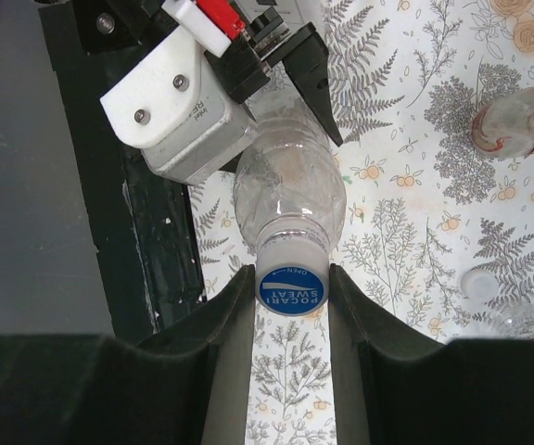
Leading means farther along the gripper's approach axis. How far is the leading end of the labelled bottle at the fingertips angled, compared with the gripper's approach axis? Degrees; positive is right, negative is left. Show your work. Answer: Ends: upper <282, 89>; lower <297, 315>
Axis, lower to upper (right, down, forward): [0.00, -0.67, 0.74]
Fingers: [0.06, -0.76, 0.65]
Result: -4
